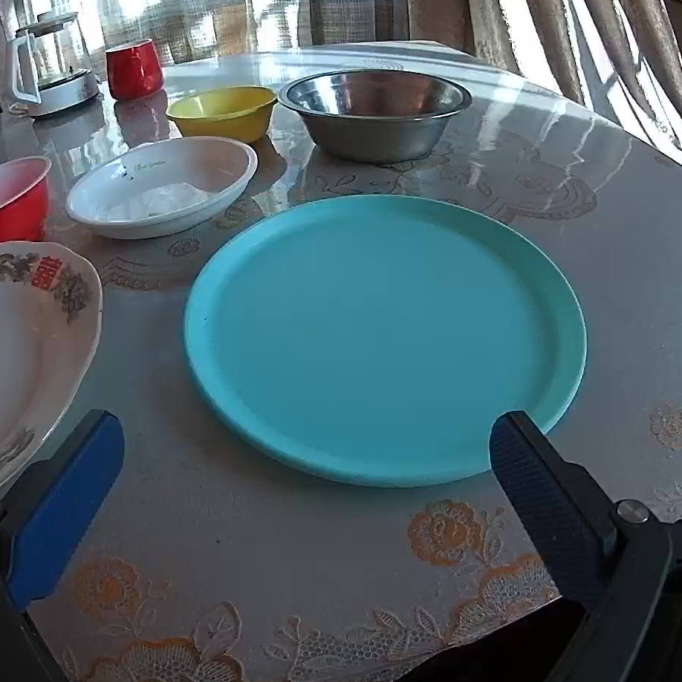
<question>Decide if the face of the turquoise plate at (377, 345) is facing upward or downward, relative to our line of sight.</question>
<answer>Upward.</answer>
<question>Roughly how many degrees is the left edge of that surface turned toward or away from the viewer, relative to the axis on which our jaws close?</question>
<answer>4 degrees away from the viewer.</answer>
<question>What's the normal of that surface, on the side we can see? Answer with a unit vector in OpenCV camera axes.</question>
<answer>[-0.01, -0.68, -0.73]</answer>
